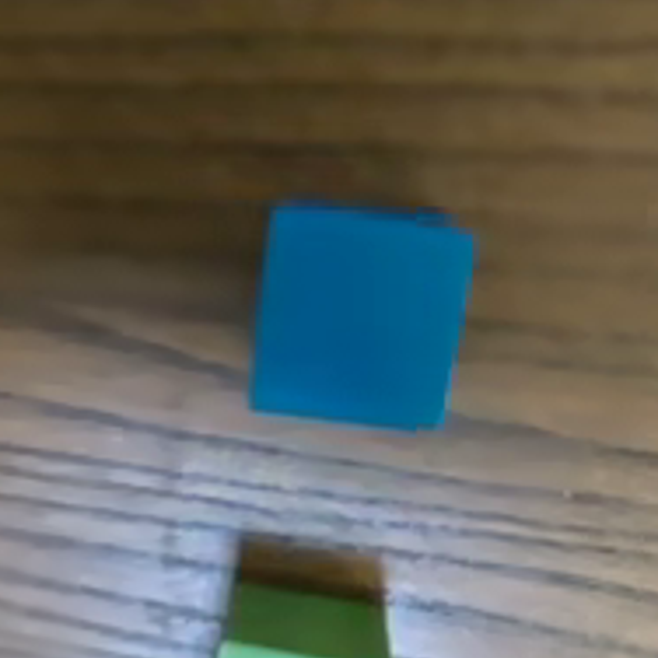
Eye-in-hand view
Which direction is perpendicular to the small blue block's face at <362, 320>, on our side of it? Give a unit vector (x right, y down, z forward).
[0.03, 0.12, -0.99]

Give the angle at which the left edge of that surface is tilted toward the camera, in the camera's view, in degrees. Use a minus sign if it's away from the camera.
3

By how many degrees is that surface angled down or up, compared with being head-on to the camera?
7 deg down

